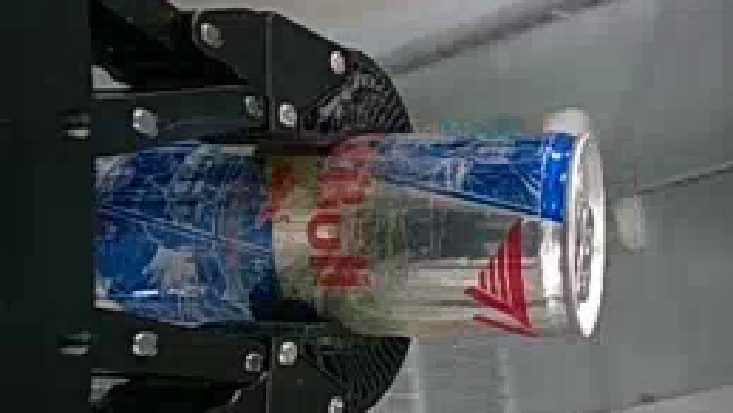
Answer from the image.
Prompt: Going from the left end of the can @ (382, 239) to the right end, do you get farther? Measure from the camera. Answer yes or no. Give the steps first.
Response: Ends: right (604, 238); left (96, 240)
Axis, left to right (right, down, forward): [0.89, -0.02, -0.46]
Result: No.

